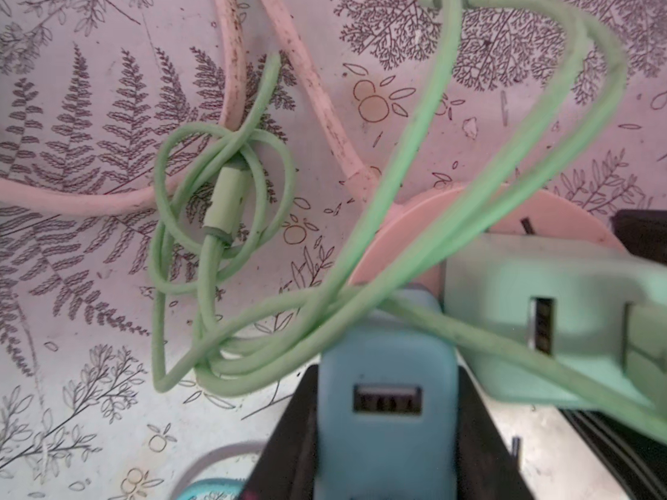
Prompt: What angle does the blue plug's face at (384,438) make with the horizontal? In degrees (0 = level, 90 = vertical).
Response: 6°

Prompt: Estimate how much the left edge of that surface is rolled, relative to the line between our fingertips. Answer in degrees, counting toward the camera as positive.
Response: -2

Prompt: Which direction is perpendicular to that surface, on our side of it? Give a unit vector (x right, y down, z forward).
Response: (-0.15, 0.07, -0.99)

